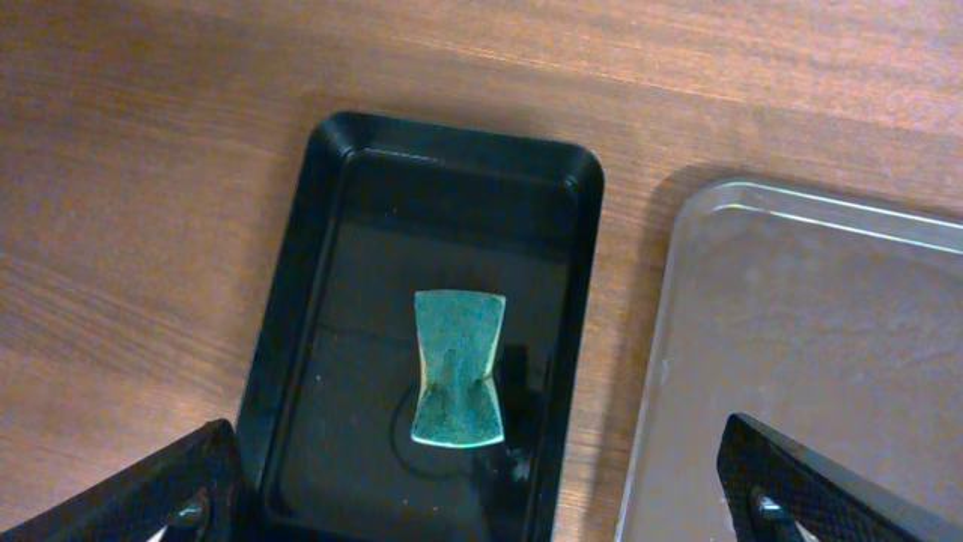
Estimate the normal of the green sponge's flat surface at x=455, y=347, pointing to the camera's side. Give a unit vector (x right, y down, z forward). [0.02, -0.13, -0.99]
